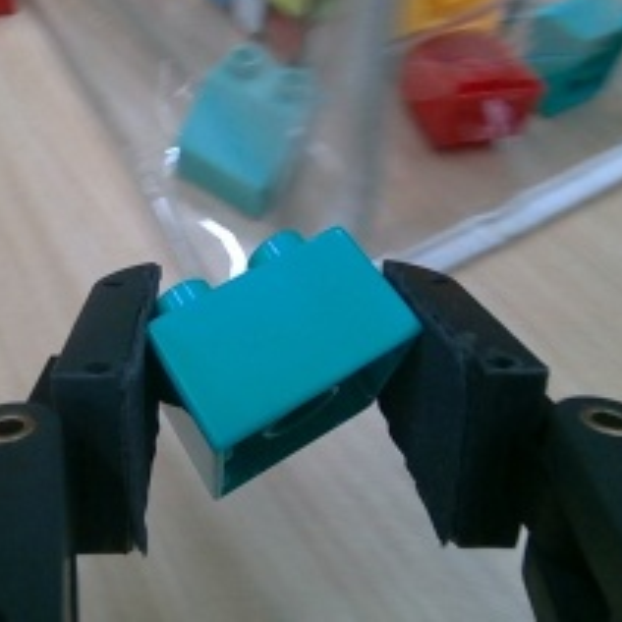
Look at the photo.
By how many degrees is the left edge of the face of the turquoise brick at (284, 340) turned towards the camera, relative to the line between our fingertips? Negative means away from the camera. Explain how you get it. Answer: Normal (right, down, forward): x=0.13, y=-0.41, z=-0.90
Line between the fingertips: x=0.99, y=0.00, z=0.15
Result: 0
